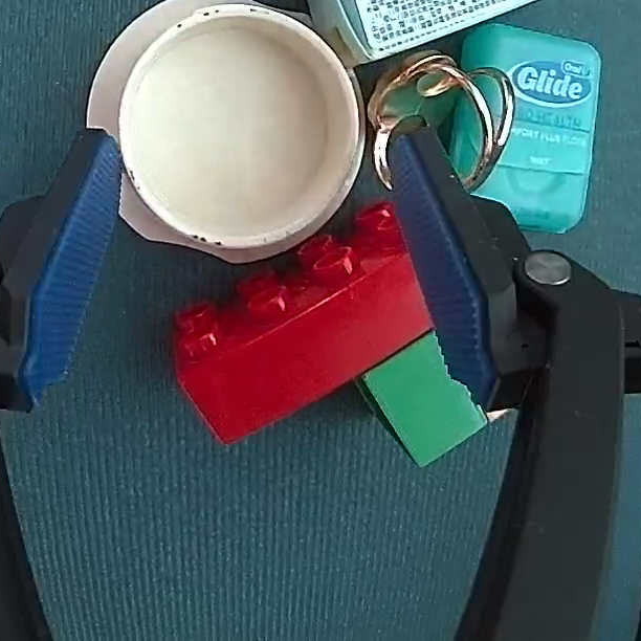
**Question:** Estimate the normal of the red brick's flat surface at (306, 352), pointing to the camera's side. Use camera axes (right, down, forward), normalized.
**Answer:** [0.24, 0.29, -0.93]

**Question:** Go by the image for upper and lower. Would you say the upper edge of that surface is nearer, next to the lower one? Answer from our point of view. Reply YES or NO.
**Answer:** YES

